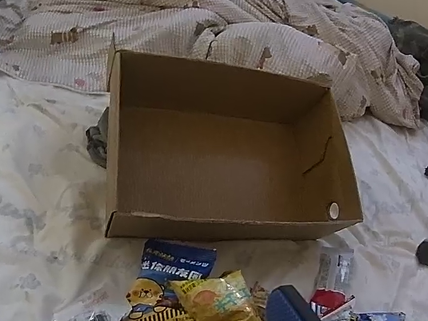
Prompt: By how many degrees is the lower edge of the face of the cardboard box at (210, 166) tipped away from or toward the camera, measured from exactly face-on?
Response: 27° toward

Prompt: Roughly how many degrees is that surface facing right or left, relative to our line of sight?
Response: 22° right

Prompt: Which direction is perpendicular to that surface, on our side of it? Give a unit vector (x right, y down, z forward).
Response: [0.35, -0.45, -0.82]

